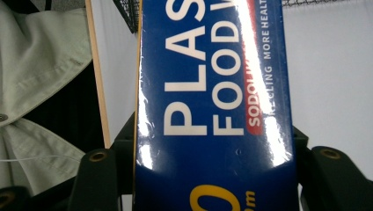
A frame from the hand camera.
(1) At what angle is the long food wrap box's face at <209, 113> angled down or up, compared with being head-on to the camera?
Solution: Up by 6 degrees.
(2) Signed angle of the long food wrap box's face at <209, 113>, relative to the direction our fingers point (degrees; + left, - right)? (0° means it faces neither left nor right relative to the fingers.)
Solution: 5
